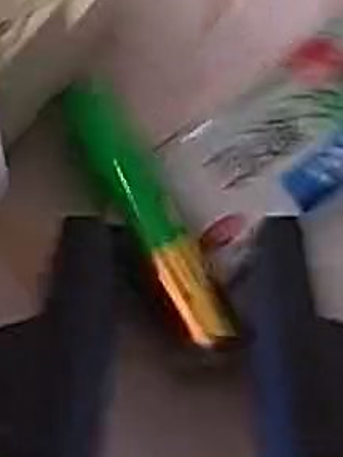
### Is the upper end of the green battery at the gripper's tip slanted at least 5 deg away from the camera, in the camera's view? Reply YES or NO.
YES

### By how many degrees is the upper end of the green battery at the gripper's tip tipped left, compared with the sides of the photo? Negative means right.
29

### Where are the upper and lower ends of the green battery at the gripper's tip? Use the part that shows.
(77, 82) and (223, 348)

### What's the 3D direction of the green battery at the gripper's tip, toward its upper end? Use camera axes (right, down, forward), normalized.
[-0.44, -0.80, 0.40]

